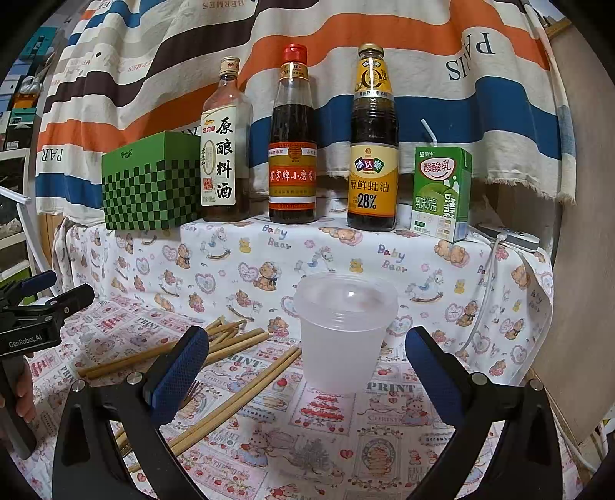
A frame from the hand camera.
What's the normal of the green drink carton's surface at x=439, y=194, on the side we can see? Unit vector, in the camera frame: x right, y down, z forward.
[-0.85, 0.11, -0.51]
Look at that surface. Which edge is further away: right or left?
Left
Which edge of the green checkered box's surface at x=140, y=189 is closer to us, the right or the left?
Right
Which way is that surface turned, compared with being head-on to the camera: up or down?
Down
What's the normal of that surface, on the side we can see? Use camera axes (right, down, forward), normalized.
[-0.18, 0.31, -0.93]
